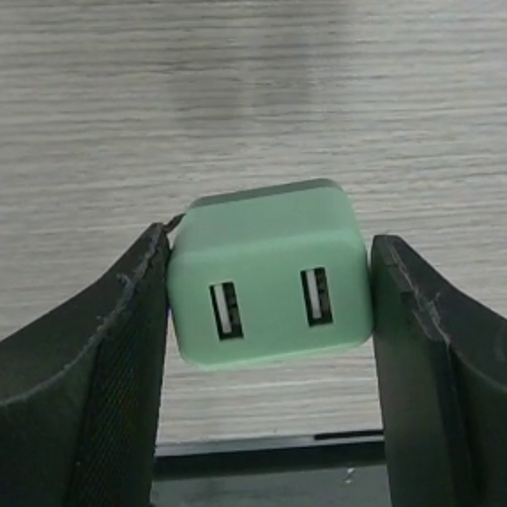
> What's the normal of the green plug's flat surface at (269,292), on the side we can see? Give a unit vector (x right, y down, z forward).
x=-0.02, y=0.30, z=-0.95
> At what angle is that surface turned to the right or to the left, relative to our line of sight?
0 degrees
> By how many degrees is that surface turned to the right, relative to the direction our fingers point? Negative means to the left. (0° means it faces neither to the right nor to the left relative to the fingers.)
1
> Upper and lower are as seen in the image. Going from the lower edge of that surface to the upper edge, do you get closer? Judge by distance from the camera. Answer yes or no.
Yes
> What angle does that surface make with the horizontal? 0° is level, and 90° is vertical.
18 degrees
